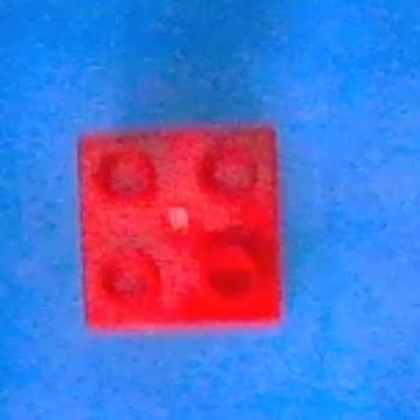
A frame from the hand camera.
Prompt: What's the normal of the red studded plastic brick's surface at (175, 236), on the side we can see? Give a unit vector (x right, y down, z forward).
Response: [-0.06, 0.05, -1.00]

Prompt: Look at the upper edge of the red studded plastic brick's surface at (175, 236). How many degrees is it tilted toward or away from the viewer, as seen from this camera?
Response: 4° toward

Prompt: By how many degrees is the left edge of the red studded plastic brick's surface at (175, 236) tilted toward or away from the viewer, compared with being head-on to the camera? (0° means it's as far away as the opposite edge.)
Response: 5° away

